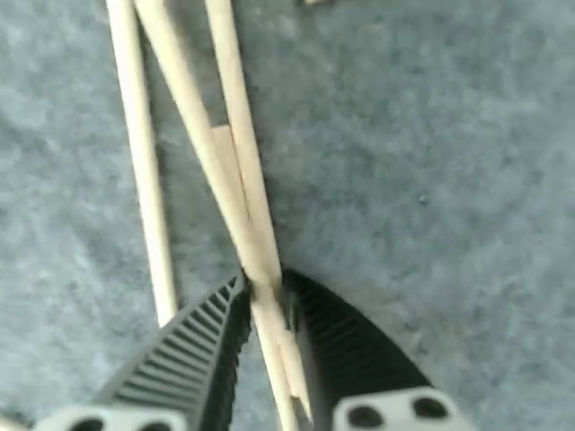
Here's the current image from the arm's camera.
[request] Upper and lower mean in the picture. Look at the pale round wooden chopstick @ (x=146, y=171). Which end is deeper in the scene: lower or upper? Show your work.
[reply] Ends: upper (x=119, y=0); lower (x=169, y=324)
Axis, lower to upper (right, down, forward): (0.00, -0.91, -0.41)
Result: Lower.
